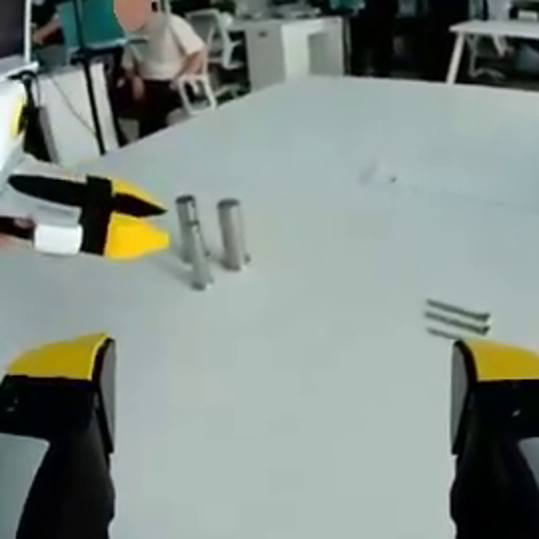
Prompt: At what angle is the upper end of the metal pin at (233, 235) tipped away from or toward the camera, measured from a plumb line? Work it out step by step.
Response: Ends: upper (228, 199); lower (238, 270)
Axis, lower to upper (right, down, forward): (-0.08, -0.81, -0.58)
Up: (-0.08, -0.80, -0.60)
Result: 2 deg away

